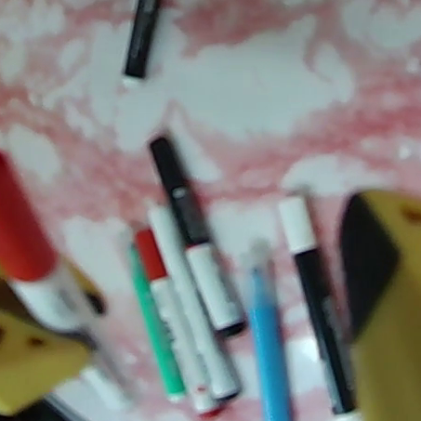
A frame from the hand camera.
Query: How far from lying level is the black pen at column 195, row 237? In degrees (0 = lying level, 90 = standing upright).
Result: 1°.
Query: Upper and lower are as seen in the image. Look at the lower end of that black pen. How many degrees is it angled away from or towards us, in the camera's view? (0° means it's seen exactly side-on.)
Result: Towards by 12°.
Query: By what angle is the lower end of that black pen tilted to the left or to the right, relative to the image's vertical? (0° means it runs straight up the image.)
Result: Right by 20°.
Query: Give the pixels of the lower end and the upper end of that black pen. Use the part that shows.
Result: column 232, row 335 and column 158, row 136
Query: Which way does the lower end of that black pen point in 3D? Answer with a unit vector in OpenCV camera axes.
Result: x=0.33, y=0.91, z=-0.23
